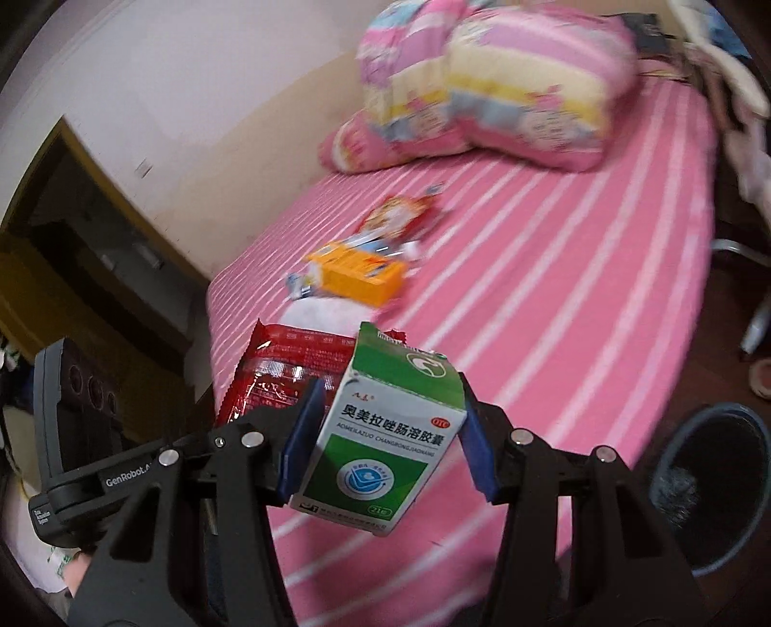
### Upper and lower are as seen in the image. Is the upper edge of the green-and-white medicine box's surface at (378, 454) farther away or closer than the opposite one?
closer

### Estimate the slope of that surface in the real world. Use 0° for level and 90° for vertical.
58°

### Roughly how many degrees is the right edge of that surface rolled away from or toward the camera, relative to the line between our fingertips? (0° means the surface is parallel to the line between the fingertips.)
3° away from the camera

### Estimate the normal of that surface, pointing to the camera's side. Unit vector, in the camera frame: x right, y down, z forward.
x=0.06, y=0.11, z=-0.99

